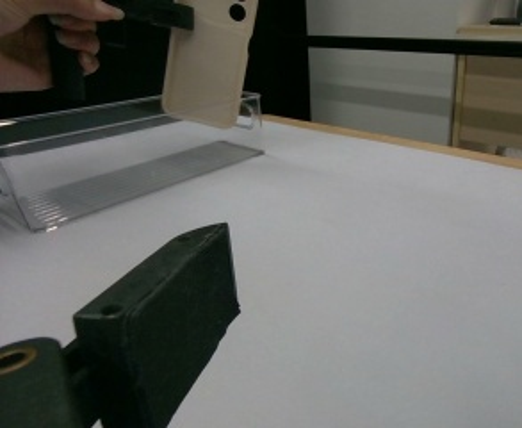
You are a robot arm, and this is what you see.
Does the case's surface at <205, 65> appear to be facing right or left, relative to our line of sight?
left
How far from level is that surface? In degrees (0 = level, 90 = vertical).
66 degrees
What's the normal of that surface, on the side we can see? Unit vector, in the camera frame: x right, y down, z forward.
(-0.07, 0.06, -1.00)
